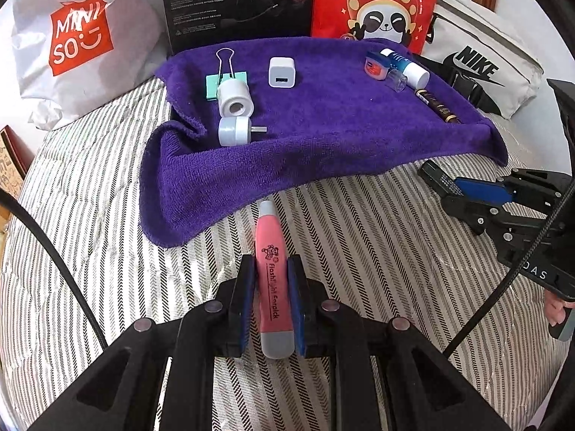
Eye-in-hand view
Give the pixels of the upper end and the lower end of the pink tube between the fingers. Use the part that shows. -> [266, 200] and [278, 359]
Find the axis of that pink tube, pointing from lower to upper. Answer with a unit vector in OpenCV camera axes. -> [-0.11, -0.88, 0.47]
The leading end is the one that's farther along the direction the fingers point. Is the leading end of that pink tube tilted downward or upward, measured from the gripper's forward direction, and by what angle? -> 43° up
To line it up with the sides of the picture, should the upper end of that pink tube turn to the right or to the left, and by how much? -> Turn it 4° right
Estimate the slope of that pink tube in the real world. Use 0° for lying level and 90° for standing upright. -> 2°
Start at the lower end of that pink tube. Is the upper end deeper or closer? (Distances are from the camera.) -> Deeper
